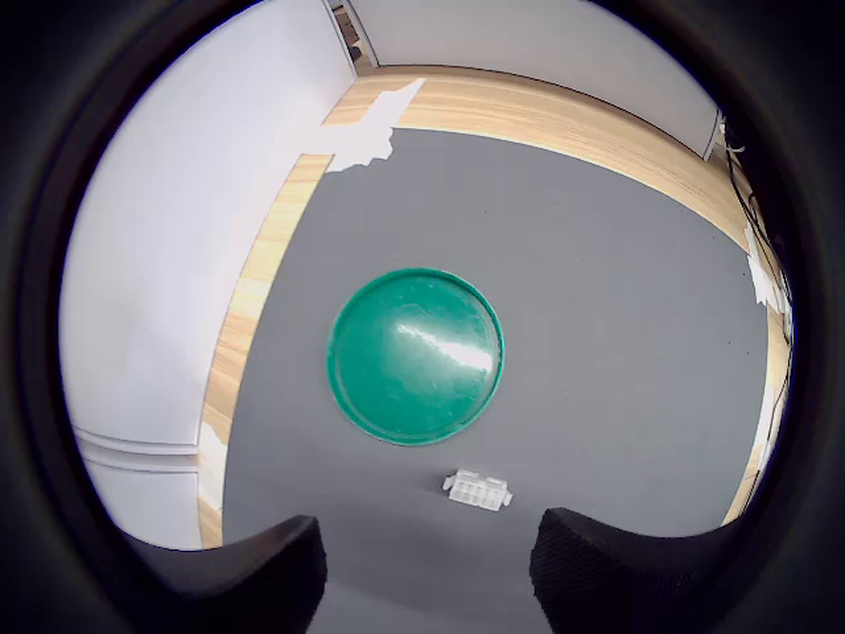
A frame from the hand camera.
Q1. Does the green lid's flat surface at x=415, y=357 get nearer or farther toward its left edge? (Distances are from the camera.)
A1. farther

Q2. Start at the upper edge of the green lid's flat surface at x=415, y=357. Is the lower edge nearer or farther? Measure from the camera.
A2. nearer

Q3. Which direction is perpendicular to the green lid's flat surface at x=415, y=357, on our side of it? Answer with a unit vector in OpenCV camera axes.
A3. [-0.17, -0.27, -0.95]

